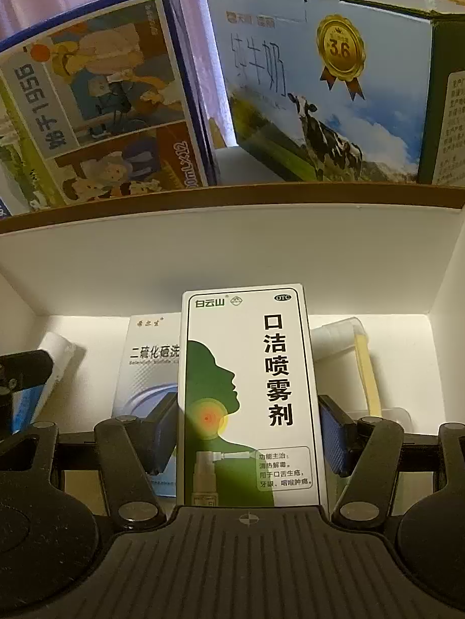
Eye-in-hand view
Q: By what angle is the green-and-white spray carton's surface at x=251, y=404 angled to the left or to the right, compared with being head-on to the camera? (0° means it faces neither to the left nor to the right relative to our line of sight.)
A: Left by 5°.
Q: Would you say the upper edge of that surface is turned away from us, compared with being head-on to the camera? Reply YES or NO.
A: YES
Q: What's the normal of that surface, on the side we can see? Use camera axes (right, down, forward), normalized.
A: x=-0.12, y=-0.51, z=-0.85
